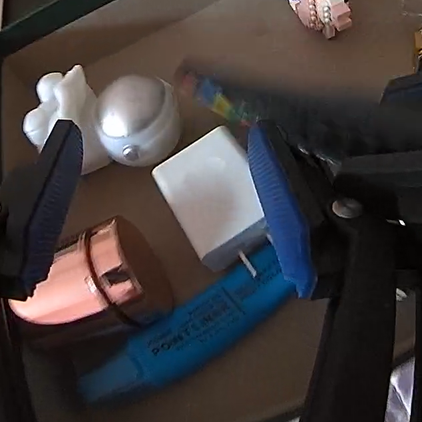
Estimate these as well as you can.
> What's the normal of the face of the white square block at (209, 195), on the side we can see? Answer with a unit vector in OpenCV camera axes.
(-0.31, -0.36, -0.88)
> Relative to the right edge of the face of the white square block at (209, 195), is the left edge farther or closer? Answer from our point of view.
Farther.
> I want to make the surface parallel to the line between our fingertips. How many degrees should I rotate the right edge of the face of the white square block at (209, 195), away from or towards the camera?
Turn it 24° away from the camera.
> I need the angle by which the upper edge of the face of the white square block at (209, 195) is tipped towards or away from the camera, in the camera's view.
24° away from the camera.
